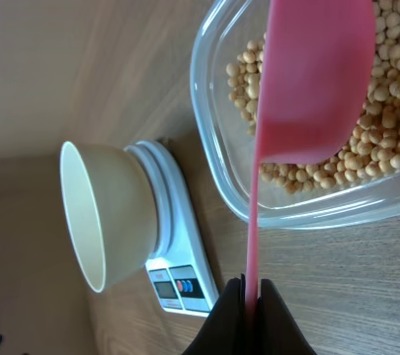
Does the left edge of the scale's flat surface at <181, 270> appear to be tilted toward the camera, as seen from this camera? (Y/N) N
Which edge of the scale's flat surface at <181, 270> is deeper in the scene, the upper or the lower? Lower.
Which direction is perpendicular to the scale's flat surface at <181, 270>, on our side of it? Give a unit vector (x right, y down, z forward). (-0.83, 0.23, -0.51)
